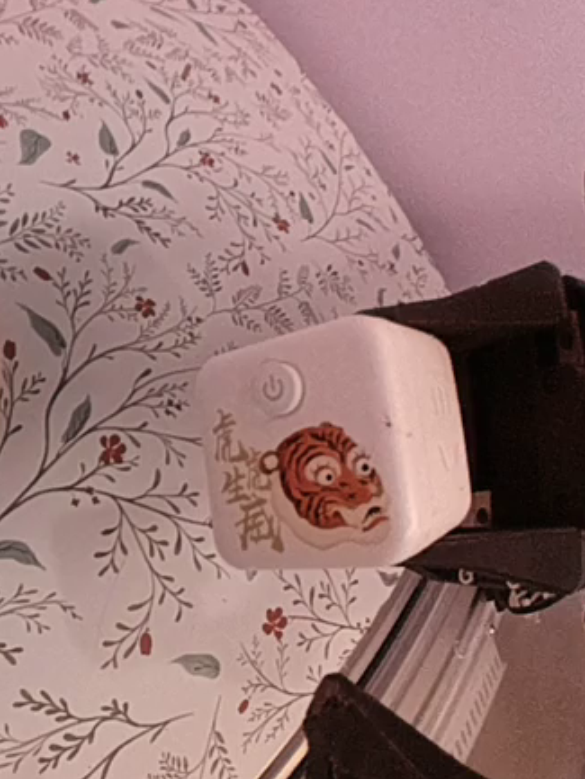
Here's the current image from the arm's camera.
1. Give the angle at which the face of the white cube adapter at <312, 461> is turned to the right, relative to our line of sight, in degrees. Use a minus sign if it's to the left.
-28
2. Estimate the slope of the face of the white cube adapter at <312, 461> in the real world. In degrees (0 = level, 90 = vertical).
81 deg
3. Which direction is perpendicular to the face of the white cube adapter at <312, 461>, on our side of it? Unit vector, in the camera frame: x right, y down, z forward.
(-0.49, -0.01, -0.87)
